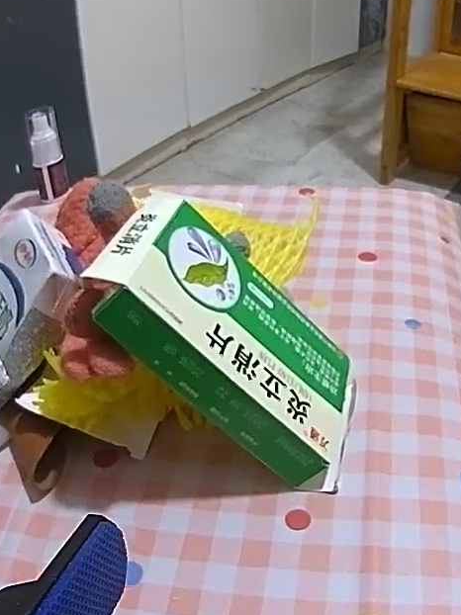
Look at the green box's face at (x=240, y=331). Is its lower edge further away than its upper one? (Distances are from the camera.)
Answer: no
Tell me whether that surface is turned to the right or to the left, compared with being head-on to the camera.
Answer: right
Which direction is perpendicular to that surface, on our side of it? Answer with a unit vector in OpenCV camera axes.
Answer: (0.66, -0.47, -0.59)
